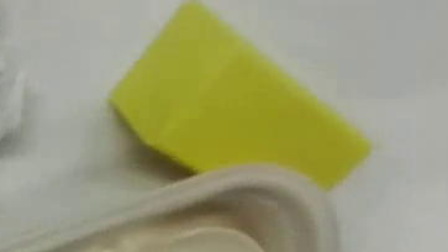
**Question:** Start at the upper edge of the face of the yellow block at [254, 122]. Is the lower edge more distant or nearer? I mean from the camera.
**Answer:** more distant

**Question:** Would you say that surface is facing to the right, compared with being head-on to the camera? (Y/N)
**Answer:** Y

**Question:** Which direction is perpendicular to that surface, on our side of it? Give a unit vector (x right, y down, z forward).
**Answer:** x=0.49, y=0.45, z=-0.74

